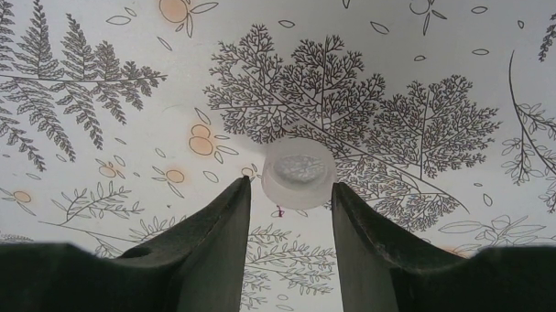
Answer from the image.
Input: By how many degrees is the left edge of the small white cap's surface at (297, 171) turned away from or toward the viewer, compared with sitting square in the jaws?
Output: away by 5 degrees
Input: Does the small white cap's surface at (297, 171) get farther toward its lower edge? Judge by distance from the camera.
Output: yes
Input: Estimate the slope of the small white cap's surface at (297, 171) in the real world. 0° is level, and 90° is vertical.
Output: 6 degrees
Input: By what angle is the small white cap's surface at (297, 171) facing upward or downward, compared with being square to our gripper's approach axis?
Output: up by 22 degrees
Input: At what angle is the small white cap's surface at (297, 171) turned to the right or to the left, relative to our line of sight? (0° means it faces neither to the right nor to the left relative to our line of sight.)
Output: left by 6 degrees
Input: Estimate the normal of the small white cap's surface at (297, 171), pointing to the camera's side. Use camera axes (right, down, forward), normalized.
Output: x=-0.13, y=0.50, z=-0.85
